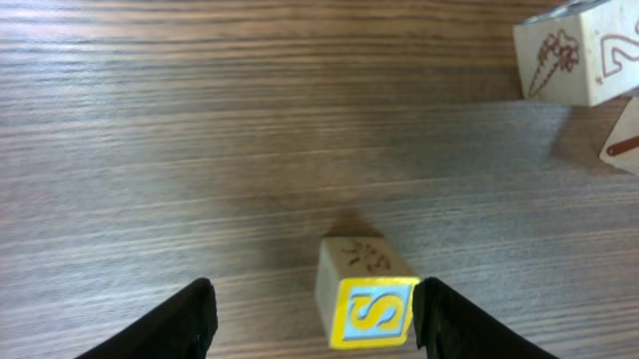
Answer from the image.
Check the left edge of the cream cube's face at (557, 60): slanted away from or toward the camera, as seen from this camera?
Away
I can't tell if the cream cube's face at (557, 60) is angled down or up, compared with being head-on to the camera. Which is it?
Down
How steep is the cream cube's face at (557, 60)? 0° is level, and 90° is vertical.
88 degrees
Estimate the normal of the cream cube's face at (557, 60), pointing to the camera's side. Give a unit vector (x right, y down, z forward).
(-0.92, 0.40, -0.01)
